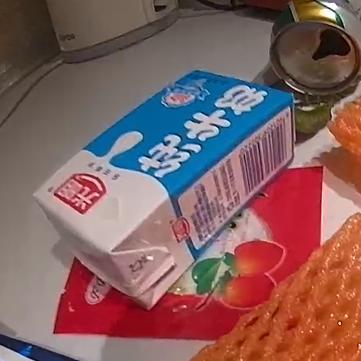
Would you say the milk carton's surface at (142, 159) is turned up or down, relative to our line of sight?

up

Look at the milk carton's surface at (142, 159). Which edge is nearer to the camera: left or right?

right

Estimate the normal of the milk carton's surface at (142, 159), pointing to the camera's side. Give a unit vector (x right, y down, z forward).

(-0.24, -0.71, -0.66)

